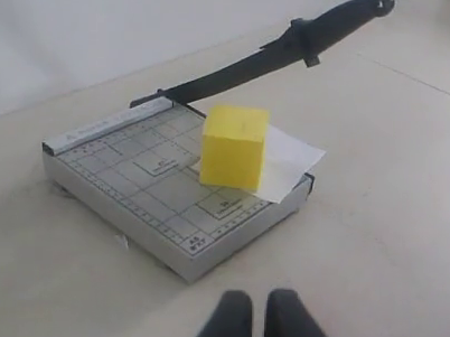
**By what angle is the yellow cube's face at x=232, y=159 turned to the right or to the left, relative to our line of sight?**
12 degrees left

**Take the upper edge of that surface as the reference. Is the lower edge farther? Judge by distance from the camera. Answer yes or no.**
yes

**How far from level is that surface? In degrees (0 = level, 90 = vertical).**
89 degrees

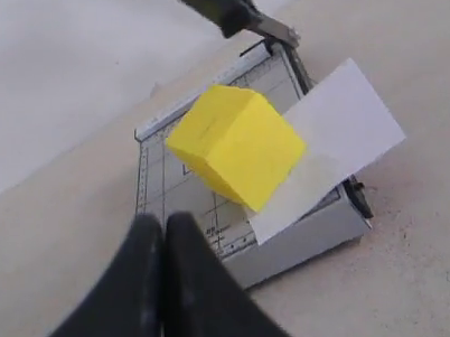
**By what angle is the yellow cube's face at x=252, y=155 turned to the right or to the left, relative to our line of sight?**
34 degrees right

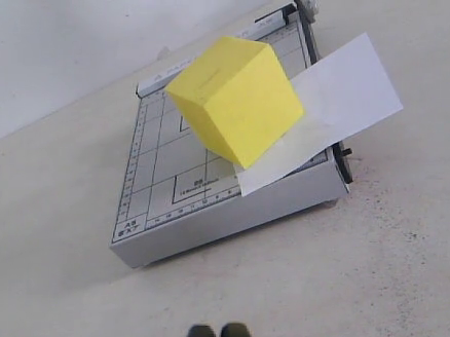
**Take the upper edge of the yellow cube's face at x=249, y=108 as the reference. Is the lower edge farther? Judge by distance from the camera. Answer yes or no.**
yes

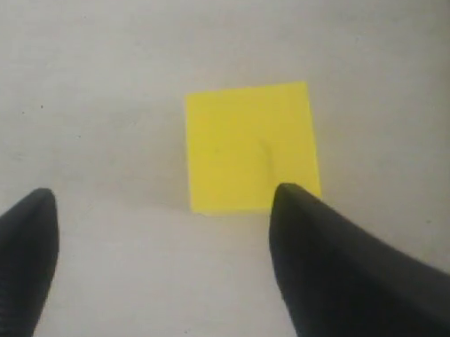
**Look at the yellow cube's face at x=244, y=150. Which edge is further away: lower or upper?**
upper

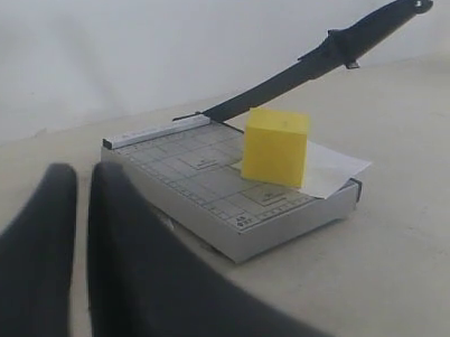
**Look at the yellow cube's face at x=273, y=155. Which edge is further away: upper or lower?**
lower

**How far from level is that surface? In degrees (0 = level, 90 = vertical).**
90 degrees

